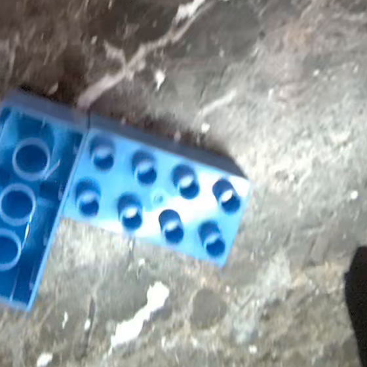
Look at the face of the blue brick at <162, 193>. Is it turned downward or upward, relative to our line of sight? Downward
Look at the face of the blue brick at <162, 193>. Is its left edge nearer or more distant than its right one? Nearer
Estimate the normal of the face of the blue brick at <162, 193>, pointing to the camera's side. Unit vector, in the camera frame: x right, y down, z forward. (0.20, 0.35, -0.92)
